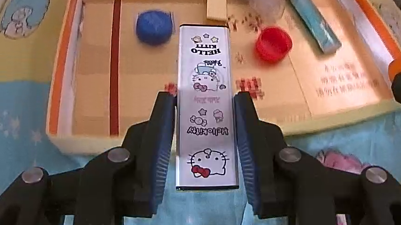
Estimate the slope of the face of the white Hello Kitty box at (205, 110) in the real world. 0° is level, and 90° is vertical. 11°
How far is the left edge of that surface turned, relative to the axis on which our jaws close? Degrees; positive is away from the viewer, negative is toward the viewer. -6
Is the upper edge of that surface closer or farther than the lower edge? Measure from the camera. Farther
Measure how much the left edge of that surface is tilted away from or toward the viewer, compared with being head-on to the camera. 8° toward the viewer
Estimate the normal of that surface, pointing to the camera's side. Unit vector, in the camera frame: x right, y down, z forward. x=0.11, y=-0.28, z=-0.95
